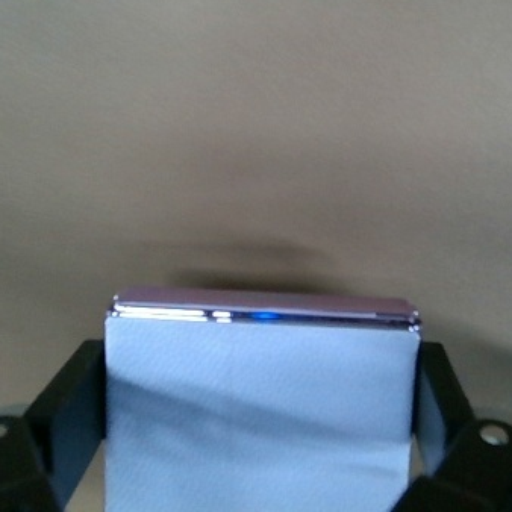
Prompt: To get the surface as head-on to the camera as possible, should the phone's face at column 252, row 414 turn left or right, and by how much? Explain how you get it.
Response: Normal (right, down, forward): (-0.06, 0.27, -0.96)
Result: Turn it 4° right.

